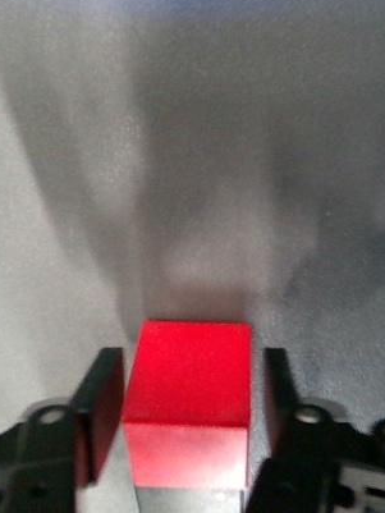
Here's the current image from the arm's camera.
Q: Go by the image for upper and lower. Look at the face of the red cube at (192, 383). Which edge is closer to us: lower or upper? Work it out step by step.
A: Normal (right, down, forward): x=-0.02, y=-0.77, z=-0.64
Result: the lower edge
